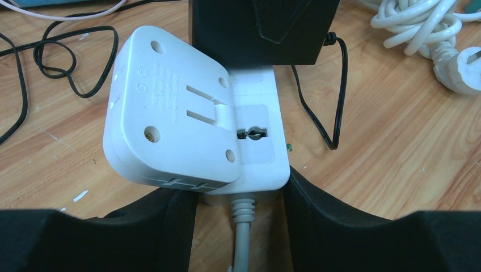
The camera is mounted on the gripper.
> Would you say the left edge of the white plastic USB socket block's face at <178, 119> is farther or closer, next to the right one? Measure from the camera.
Closer.
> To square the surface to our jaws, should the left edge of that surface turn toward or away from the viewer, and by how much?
Turn it 47 deg away from the viewer.
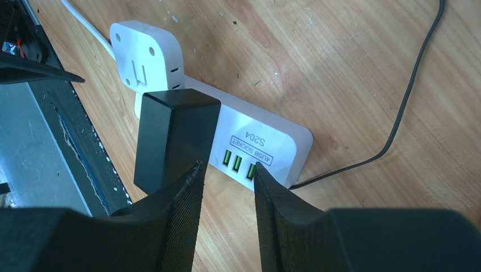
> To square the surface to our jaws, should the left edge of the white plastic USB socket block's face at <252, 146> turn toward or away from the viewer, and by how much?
Turn it 33 deg toward the viewer.
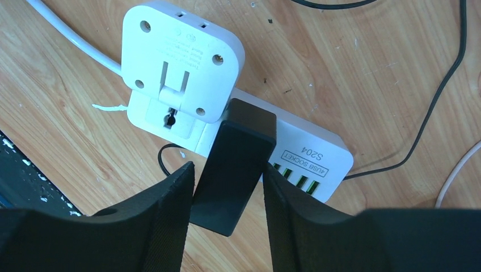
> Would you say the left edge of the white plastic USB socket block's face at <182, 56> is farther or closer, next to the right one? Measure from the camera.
Farther.
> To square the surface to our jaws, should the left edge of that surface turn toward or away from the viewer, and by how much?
Turn it 13 deg toward the viewer.
